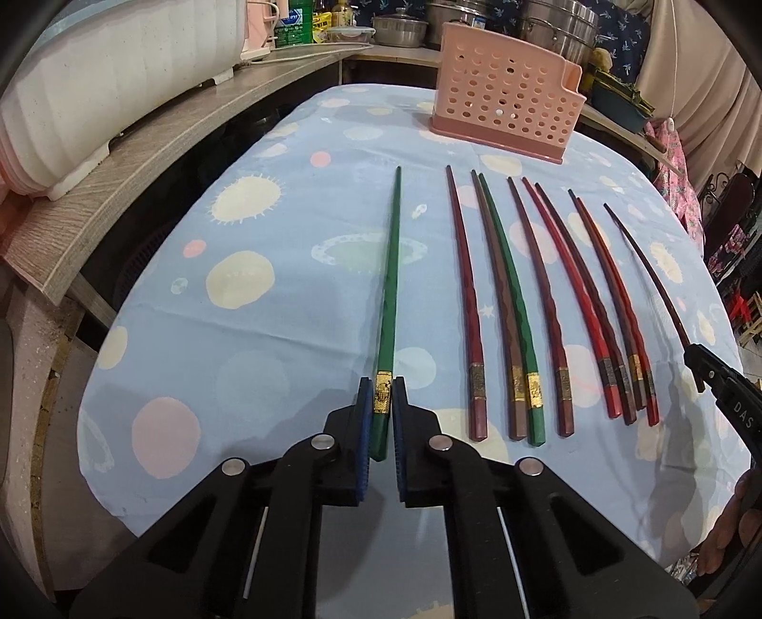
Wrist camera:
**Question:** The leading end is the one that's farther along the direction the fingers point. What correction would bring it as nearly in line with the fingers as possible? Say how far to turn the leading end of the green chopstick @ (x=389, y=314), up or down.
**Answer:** turn it down by 41 degrees

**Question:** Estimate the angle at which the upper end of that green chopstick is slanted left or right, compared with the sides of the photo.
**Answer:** right by 4 degrees

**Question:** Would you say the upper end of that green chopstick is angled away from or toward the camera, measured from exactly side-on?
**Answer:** away from the camera

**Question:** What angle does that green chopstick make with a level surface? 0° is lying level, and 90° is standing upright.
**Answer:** 1 degree

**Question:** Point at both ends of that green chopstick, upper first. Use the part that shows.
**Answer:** (x=398, y=166) and (x=378, y=461)

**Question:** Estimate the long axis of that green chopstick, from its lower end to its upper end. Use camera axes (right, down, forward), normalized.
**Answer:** (0.07, -0.83, 0.56)

